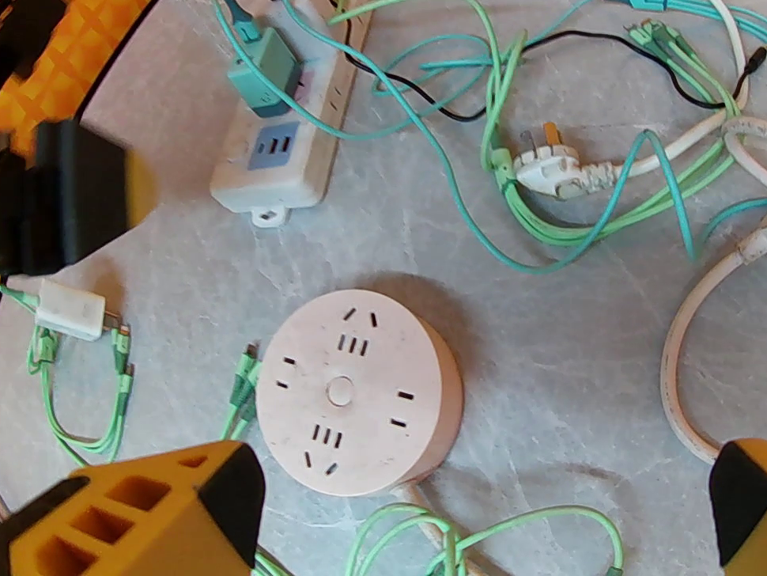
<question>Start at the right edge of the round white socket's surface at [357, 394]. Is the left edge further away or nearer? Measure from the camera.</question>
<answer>Further away</answer>
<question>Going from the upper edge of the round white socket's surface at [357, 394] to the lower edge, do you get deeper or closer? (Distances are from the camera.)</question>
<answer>Closer</answer>
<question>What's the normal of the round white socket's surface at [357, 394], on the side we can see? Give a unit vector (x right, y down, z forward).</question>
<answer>[-0.40, -0.34, -0.85]</answer>
